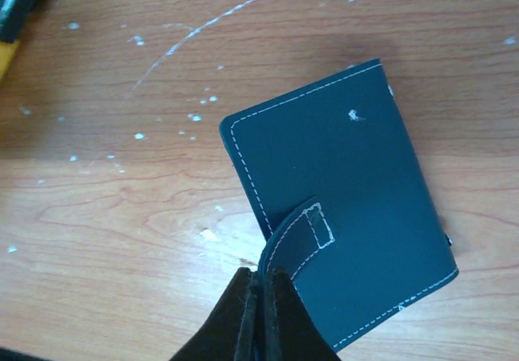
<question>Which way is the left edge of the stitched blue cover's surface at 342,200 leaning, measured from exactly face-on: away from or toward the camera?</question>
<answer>Toward the camera.</answer>
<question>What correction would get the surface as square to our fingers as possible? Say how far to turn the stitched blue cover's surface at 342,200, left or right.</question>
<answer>Turn it left by 20°.</answer>
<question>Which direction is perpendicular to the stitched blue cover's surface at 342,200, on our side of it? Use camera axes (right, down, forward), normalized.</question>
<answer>[0.29, 0.01, -0.96]</answer>
